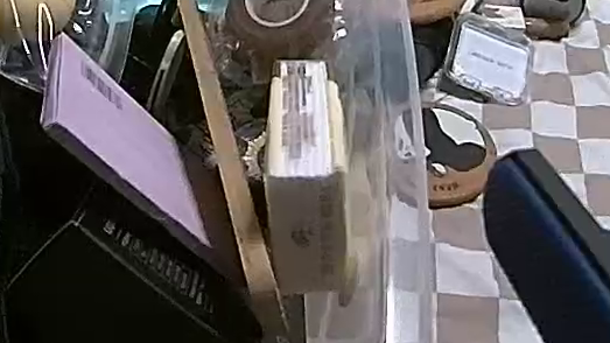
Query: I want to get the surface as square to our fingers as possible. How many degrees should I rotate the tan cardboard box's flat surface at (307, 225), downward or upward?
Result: Turn it 1 degree up
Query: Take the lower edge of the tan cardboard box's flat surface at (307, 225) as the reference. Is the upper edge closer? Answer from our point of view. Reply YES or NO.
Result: YES
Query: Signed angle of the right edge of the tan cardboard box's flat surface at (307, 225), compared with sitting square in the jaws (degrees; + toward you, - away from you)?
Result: 8
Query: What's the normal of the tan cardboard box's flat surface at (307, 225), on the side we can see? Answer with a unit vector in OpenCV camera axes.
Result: x=0.03, y=0.55, z=-0.84
